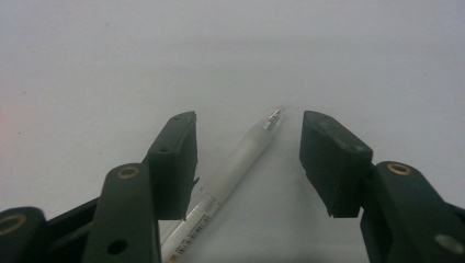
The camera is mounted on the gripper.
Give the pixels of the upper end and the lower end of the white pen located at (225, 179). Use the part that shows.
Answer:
(279, 107) and (163, 261)
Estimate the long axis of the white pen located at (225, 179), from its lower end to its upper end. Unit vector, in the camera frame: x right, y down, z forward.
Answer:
(0.60, -0.76, 0.26)
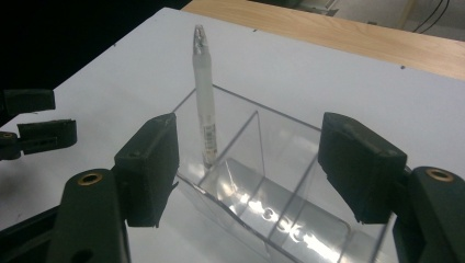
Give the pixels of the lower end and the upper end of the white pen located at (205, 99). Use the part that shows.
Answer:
(211, 168) and (200, 25)
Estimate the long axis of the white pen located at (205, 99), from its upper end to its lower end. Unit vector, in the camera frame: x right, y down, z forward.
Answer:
(0.03, 0.91, 0.42)
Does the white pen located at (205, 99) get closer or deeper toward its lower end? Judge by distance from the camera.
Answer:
deeper
